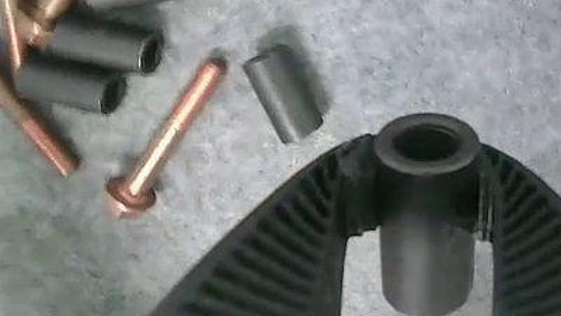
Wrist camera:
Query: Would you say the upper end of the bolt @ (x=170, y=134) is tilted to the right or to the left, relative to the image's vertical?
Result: right
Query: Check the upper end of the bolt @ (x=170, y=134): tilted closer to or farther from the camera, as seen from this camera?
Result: closer
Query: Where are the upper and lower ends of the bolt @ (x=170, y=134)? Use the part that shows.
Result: (x=219, y=58) and (x=118, y=217)
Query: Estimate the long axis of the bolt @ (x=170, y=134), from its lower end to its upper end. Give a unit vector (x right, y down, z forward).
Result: [0.49, -0.75, -0.43]
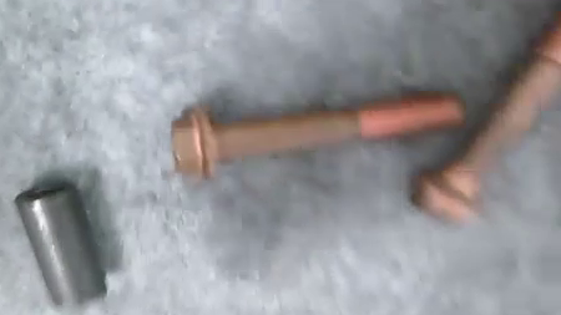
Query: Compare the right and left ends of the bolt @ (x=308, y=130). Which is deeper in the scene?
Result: right
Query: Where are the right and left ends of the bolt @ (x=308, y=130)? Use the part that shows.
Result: (x=463, y=109) and (x=173, y=149)
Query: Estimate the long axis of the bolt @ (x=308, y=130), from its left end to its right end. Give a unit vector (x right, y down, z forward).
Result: [0.96, -0.11, 0.27]
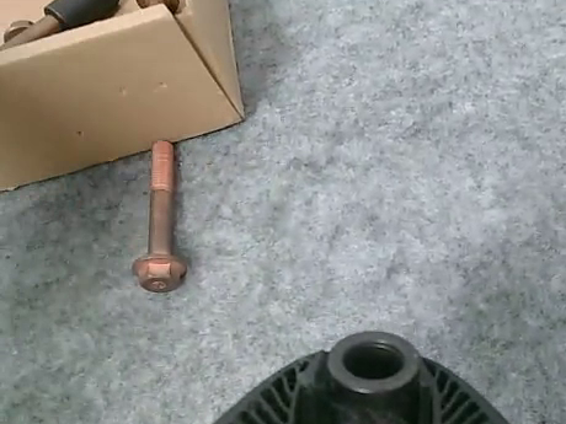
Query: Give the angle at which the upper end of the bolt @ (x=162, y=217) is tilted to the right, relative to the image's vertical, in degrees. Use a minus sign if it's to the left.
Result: 2
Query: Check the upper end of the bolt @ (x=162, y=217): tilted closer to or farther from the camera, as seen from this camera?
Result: farther
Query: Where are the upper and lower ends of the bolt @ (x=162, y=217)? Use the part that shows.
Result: (x=164, y=141) and (x=159, y=292)
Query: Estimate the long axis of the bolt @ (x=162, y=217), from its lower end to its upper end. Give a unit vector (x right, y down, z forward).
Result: [-0.06, -0.79, 0.60]
